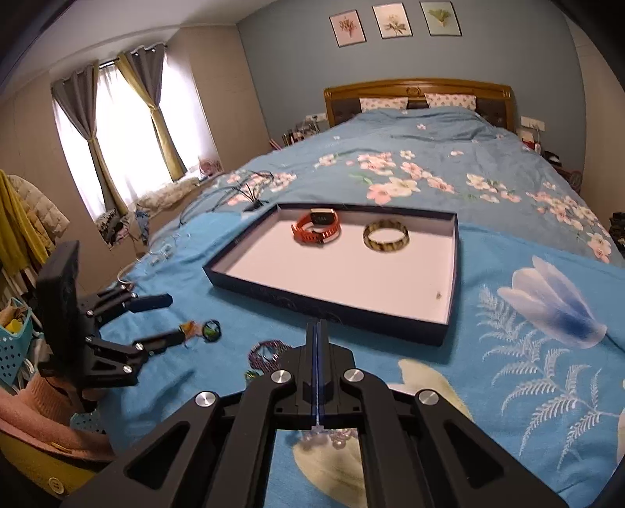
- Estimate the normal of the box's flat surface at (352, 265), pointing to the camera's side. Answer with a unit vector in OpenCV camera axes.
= [-0.23, -0.79, -0.57]
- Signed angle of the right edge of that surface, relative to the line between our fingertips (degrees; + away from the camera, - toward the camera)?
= -13
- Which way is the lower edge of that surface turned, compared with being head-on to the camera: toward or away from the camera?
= toward the camera
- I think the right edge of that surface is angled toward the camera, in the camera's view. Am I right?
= yes
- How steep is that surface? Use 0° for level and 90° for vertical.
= 0 degrees
